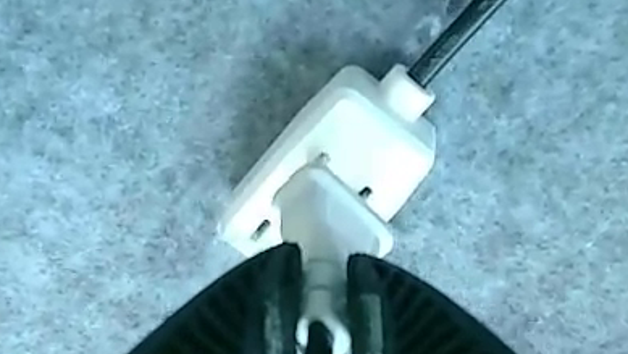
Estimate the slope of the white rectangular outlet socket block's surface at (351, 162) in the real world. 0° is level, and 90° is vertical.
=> 5°
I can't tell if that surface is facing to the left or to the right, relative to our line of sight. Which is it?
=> left
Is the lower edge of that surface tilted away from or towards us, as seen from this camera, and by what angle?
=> away by 25°
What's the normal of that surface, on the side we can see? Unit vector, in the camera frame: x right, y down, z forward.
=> [-0.22, 0.43, -0.87]
